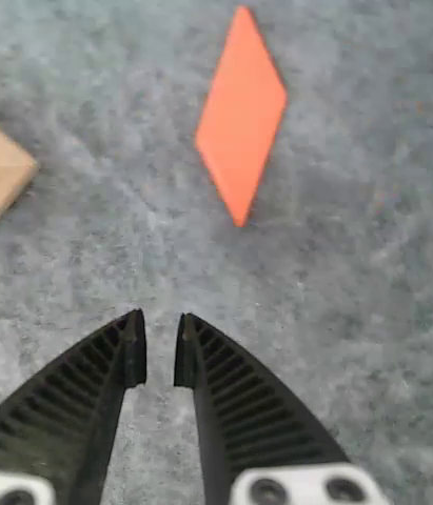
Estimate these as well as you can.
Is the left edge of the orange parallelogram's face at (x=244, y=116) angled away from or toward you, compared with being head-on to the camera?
Toward me.
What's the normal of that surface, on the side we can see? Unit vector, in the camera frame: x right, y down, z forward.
(0.16, 0.12, -0.98)
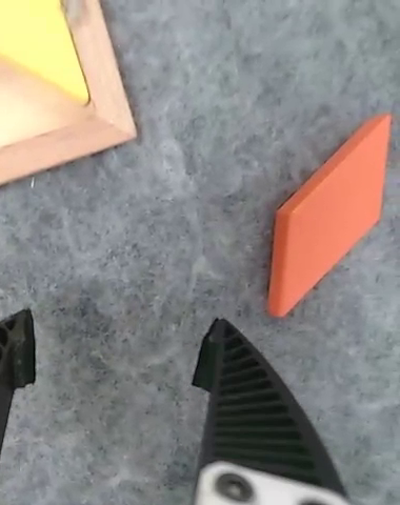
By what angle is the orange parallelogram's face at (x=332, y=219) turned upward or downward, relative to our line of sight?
Downward by 7 degrees.
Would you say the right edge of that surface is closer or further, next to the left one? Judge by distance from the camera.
Further.
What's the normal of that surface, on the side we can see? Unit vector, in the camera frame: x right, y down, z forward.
(0.45, 0.14, -0.88)
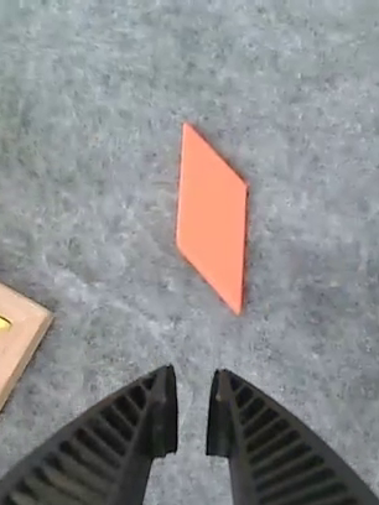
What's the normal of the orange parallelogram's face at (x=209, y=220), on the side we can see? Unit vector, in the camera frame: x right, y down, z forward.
(-0.04, -0.22, -0.97)
